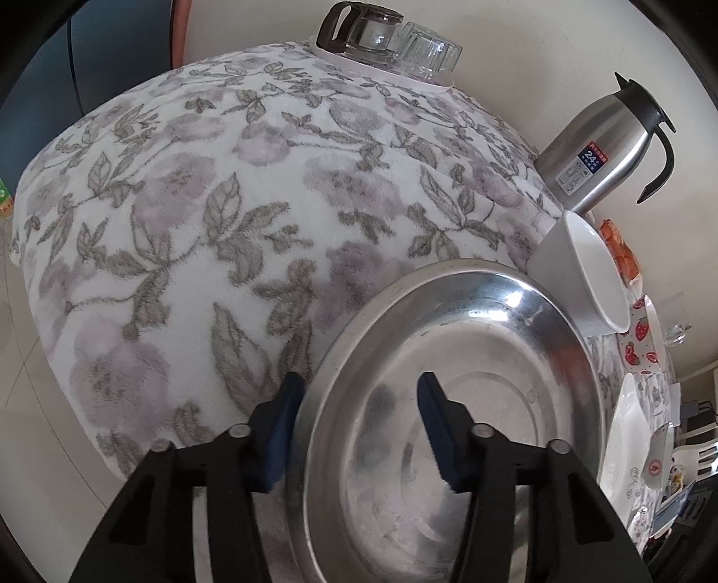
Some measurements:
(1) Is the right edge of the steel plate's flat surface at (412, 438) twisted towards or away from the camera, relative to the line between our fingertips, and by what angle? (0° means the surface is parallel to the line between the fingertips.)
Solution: 16 degrees away from the camera
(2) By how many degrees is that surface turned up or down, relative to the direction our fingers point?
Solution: 37 degrees up
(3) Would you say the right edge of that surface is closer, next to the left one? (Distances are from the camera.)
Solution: no
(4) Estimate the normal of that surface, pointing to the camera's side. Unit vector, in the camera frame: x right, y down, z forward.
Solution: [0.29, -0.41, -0.86]
